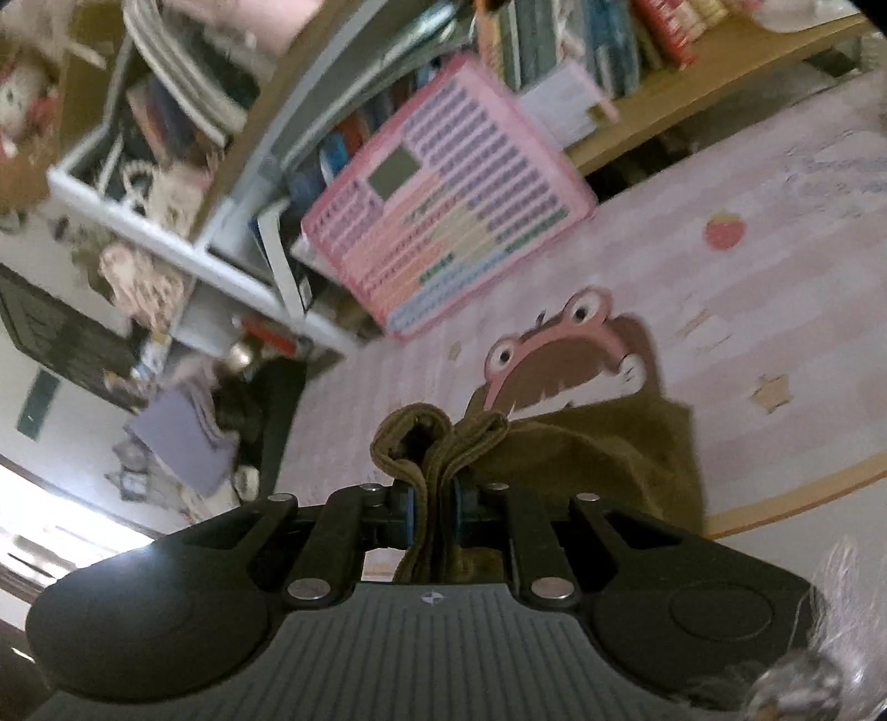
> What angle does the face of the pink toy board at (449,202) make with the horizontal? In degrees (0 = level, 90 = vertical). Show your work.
Normal (right, down, forward): (-0.35, 0.52, -0.78)
Up: (-0.72, -0.43, -0.55)
Result: 63°
